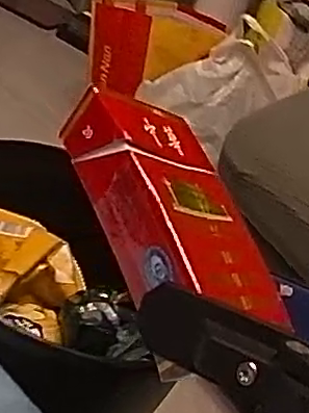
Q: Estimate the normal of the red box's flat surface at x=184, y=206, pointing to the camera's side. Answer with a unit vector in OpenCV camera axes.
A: x=0.64, y=-0.61, z=-0.46
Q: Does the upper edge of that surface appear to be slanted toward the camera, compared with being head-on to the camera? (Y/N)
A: N
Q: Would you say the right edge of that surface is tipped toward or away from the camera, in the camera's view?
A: away
